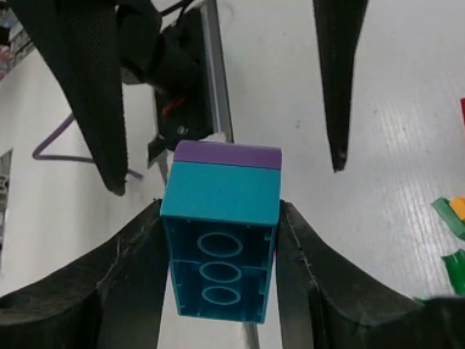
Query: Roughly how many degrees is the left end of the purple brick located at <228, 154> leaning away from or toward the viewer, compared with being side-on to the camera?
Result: away from the viewer by 6°
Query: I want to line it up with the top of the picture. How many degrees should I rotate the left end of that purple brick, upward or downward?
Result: turn it downward by 5°
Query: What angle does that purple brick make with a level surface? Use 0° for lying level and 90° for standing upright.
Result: 37°
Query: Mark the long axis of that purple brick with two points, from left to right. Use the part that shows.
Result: <174, 149> and <281, 159>
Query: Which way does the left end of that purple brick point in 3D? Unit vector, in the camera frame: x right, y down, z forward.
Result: (-0.99, -0.10, 0.09)
